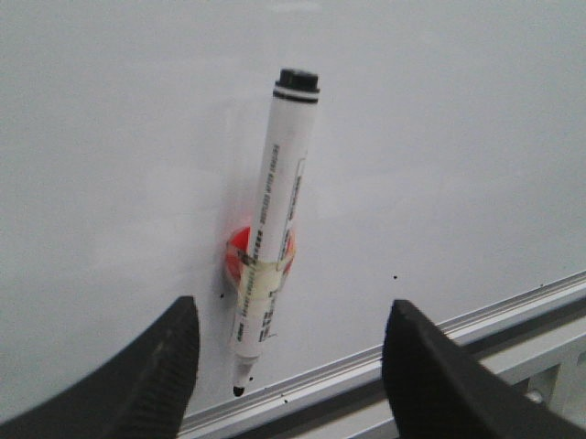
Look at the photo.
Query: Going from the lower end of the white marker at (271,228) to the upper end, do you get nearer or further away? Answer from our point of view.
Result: Nearer
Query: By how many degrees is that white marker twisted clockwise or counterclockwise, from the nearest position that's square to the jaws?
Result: 9° clockwise
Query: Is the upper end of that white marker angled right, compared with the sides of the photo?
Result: Yes
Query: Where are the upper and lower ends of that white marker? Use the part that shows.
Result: (302,71) and (238,396)
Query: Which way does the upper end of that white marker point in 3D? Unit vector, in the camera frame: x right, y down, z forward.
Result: (0.19, -0.90, -0.38)
